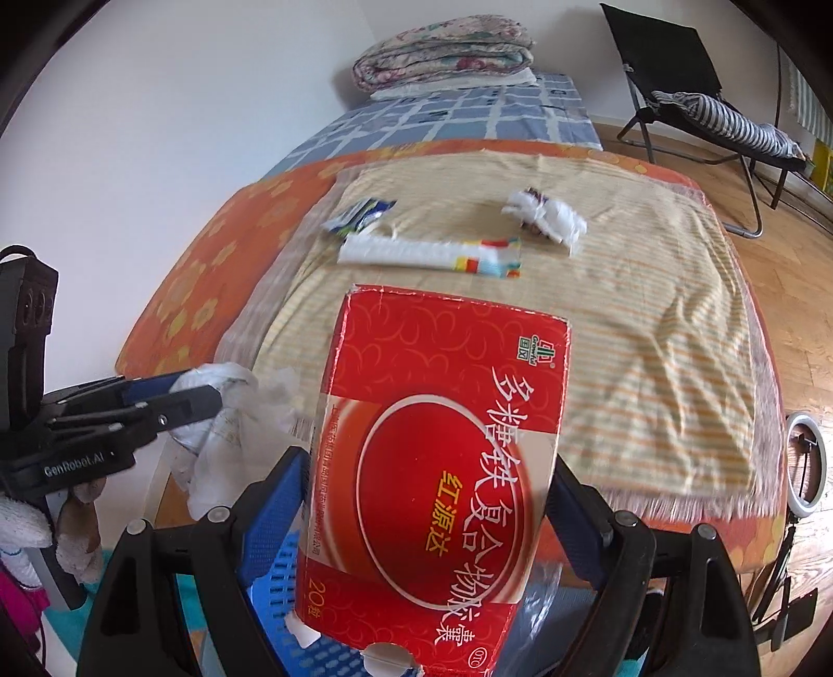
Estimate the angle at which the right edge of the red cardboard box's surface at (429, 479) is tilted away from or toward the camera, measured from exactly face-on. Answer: Toward by 4°.
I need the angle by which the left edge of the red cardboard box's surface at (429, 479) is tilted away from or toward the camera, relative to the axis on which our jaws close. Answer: Away by 6°.
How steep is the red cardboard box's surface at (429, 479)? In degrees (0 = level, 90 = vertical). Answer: 21°.
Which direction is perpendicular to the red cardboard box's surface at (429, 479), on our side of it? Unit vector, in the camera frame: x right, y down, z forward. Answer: (-0.11, -0.26, -0.96)
